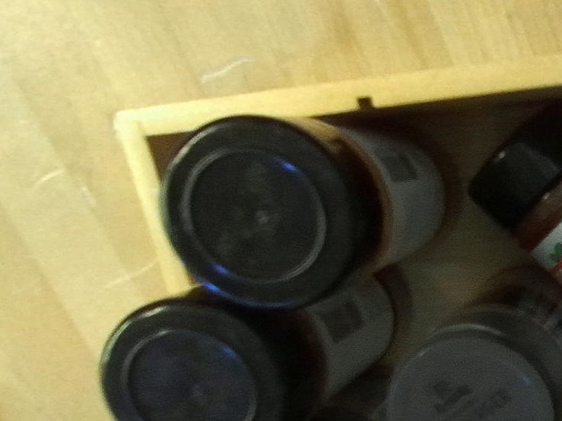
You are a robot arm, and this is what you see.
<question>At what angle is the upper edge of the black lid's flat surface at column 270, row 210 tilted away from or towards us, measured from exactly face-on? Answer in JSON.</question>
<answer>{"direction": "towards", "degrees": 3}</answer>
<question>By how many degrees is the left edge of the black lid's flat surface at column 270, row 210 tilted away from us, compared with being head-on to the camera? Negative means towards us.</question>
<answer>19</answer>
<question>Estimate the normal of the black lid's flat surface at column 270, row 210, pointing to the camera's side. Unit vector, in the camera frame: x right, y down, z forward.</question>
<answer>[-0.31, 0.05, -0.95]</answer>
